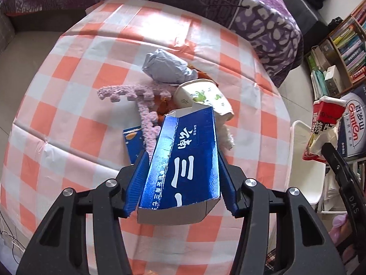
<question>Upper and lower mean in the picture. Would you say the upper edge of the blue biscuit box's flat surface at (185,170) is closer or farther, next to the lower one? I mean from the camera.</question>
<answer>farther</answer>
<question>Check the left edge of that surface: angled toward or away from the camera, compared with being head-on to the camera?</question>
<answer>away from the camera</answer>
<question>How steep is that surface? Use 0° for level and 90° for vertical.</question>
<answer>45 deg</answer>
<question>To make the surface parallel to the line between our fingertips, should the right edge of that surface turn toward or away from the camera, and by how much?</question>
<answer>turn it away from the camera by 13 deg</answer>
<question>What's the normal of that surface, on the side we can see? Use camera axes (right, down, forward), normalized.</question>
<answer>x=-0.21, y=-0.72, z=-0.66</answer>
